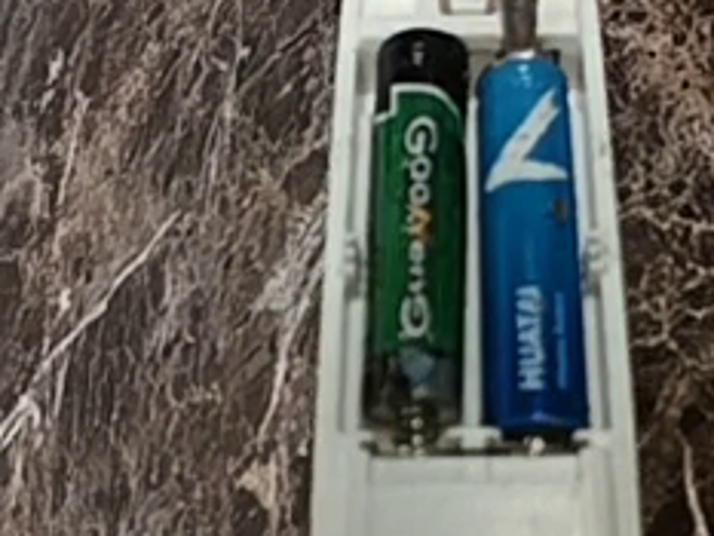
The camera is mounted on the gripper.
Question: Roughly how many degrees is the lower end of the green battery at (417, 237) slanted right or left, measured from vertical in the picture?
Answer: 1 deg left

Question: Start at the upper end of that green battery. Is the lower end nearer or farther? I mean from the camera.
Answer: Nearer

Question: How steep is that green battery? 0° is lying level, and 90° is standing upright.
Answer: 7 deg

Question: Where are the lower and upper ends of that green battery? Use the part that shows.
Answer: (413, 442) and (422, 32)

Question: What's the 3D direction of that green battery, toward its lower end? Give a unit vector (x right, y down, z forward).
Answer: x=-0.04, y=0.89, z=-0.46

